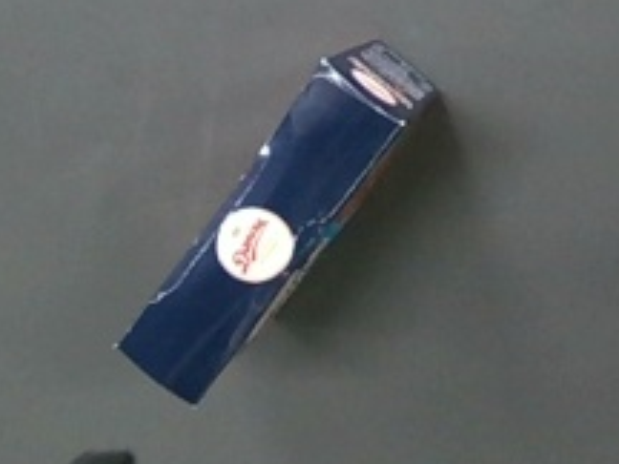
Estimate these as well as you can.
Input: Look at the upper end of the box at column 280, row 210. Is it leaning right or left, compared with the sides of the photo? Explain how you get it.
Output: Ends: upper column 394, row 51; lower column 158, row 381
Result: right
